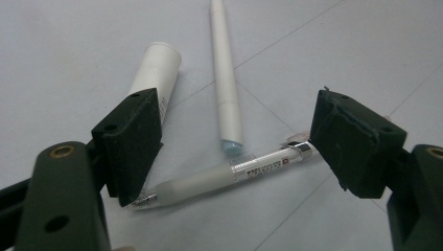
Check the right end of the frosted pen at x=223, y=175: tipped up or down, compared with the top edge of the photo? up
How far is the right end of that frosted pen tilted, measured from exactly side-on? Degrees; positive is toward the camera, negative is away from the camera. -3
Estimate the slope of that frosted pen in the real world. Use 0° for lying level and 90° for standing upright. 1 deg
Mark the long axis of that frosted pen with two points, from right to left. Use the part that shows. x=314, y=146 and x=128, y=205
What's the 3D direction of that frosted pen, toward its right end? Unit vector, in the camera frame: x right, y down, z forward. (0.95, -0.28, 0.10)
